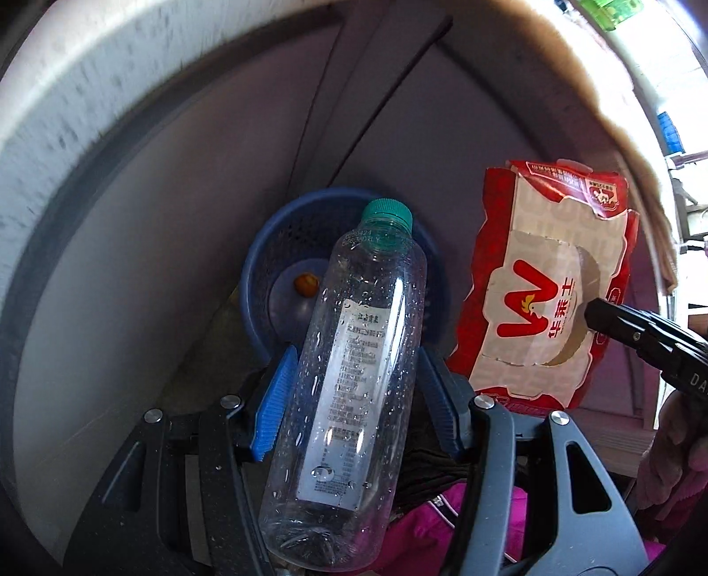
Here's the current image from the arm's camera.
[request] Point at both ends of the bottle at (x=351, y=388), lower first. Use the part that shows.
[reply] (x=306, y=568) and (x=392, y=199)
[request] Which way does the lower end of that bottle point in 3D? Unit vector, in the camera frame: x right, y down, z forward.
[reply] (-0.21, 0.83, -0.52)
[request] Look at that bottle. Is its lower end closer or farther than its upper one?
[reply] closer
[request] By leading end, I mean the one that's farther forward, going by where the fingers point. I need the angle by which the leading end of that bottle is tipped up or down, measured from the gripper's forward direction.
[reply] 41 deg up
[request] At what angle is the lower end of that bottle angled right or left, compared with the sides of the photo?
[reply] 13 deg left
